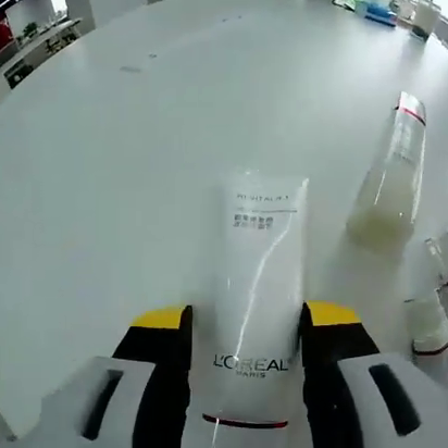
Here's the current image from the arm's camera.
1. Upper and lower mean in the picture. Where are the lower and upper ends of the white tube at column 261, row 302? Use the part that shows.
column 246, row 426 and column 271, row 174
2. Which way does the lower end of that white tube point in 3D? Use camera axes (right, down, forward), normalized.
(-0.13, 0.95, -0.29)
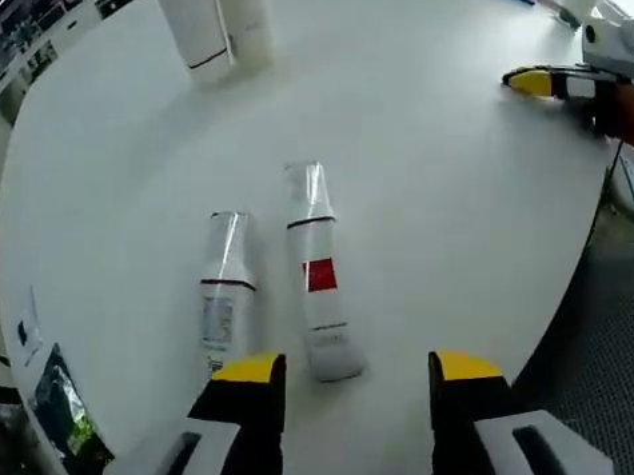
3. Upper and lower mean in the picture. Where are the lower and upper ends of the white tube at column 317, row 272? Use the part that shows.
column 334, row 380 and column 304, row 162
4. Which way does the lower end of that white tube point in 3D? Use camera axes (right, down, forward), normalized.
(0.12, 0.90, -0.41)
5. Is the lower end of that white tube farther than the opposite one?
no
